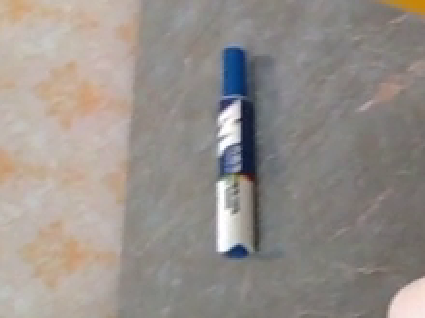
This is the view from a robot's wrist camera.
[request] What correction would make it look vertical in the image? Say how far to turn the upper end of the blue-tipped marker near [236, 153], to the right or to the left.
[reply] 0 degrees
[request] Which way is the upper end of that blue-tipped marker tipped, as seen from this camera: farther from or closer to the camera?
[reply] farther from the camera
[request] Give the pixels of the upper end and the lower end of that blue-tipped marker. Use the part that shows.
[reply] [236, 47] and [236, 257]
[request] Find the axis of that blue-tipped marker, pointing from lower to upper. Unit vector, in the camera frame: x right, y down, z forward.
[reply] x=0.02, y=-0.94, z=0.33
